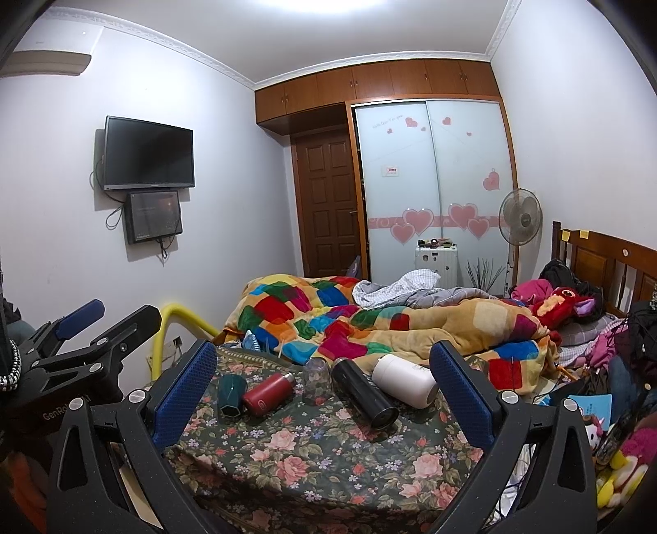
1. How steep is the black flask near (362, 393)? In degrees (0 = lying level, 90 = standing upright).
1°
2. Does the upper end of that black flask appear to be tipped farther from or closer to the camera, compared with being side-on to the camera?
farther from the camera
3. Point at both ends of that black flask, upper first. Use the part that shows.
(334, 361) and (390, 425)
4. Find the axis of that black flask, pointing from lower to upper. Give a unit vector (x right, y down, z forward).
(-0.39, -0.20, 0.90)
